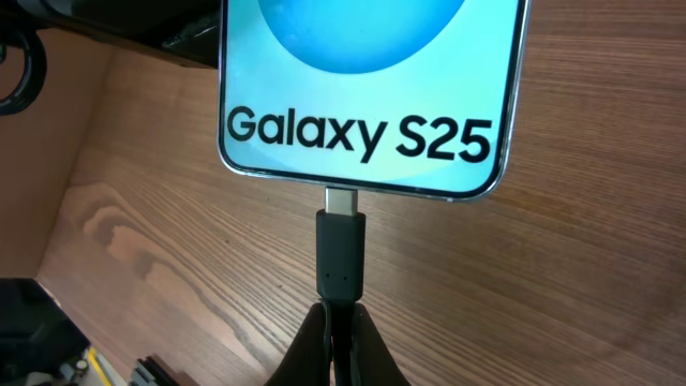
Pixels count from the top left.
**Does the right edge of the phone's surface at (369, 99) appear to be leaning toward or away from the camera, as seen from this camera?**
Toward the camera

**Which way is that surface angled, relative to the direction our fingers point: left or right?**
Left

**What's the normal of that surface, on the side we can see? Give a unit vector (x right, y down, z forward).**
[-0.32, 0.10, -0.94]

